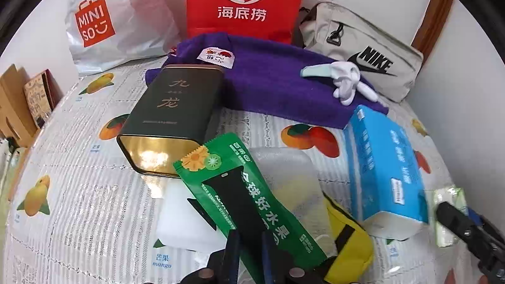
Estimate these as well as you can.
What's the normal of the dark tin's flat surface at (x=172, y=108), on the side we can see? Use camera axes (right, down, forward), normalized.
x=0.15, y=-0.64, z=-0.75
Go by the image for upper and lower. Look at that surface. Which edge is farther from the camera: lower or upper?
The upper edge
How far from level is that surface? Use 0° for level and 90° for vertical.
1°
